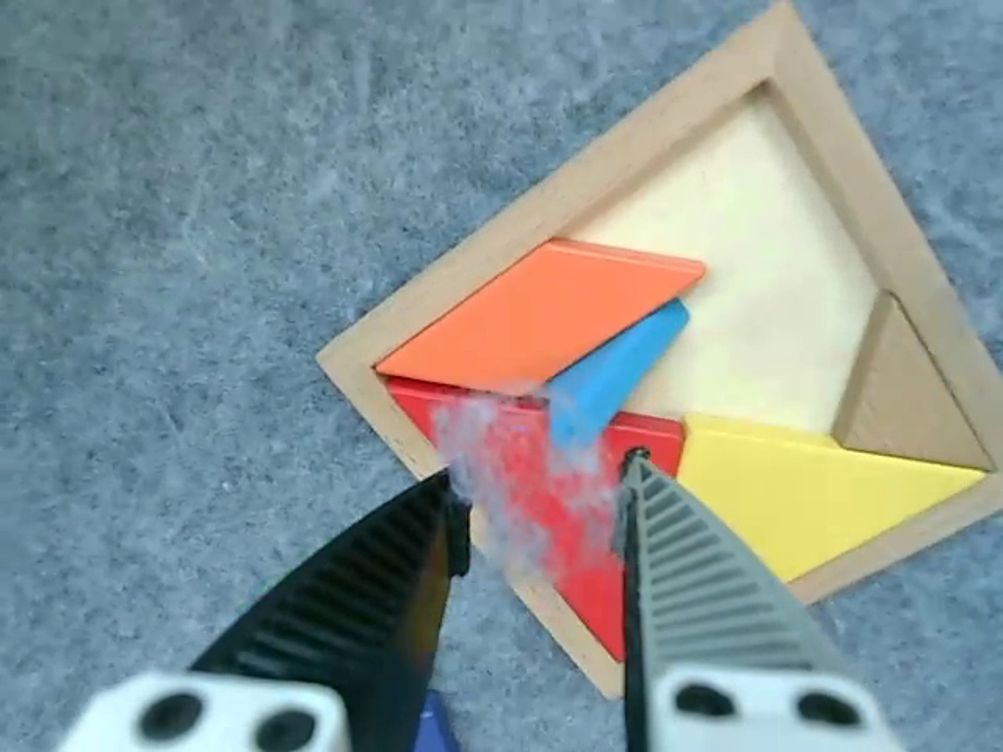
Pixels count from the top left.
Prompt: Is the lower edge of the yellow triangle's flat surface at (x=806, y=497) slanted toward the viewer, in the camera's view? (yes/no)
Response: No.

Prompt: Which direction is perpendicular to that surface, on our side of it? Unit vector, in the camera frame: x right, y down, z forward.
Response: [-0.06, 0.36, -0.93]

